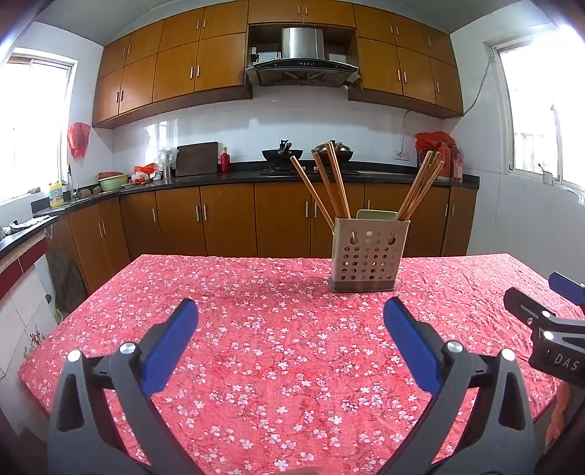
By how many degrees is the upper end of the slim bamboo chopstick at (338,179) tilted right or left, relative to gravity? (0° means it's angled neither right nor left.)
left by 16 degrees
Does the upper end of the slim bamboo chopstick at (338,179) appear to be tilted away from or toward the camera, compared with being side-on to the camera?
toward the camera
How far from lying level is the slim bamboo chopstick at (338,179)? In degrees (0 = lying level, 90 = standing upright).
68 degrees
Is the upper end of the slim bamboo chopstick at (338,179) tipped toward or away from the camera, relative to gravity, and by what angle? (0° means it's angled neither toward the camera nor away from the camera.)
toward the camera by 16 degrees
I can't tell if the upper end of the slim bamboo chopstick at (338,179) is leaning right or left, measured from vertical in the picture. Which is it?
left
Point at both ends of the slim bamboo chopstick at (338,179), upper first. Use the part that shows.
(328,141) and (348,218)
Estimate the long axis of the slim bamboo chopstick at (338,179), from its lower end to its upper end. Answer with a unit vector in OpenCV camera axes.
[-0.31, -0.81, -0.50]
